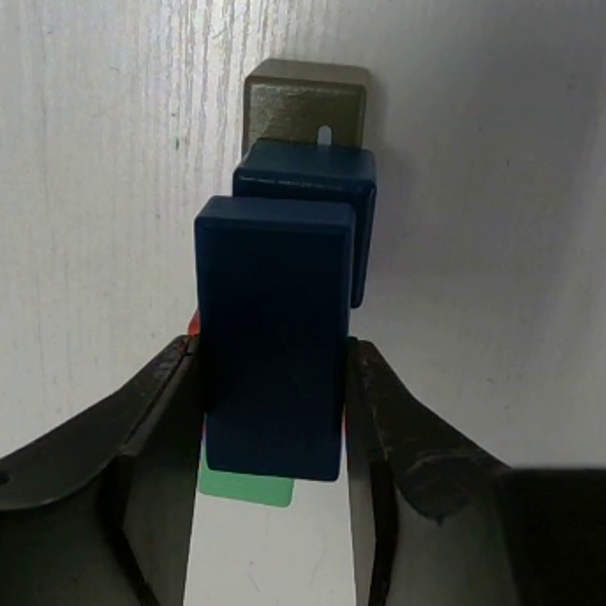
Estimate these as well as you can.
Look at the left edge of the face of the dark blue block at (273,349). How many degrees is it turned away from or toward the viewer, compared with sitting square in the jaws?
away from the viewer by 5°
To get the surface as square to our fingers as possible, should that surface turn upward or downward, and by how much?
turn it downward by 26°
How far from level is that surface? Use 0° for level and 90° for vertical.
0°
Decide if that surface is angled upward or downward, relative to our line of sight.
downward
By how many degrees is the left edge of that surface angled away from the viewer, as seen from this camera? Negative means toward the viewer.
9
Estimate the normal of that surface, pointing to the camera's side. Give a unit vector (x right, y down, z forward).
(-0.10, 0.45, -0.89)
